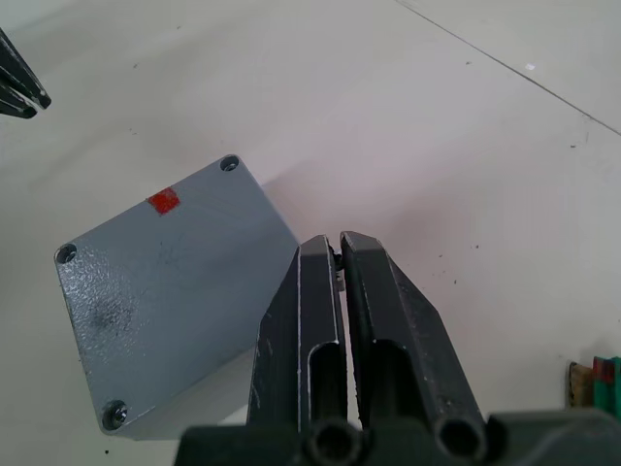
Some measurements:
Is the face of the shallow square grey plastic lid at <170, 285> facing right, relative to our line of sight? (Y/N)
N
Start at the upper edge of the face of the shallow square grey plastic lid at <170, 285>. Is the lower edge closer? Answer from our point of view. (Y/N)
Y
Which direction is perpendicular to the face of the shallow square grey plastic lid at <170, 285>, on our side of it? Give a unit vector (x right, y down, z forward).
(-0.15, -0.50, -0.85)
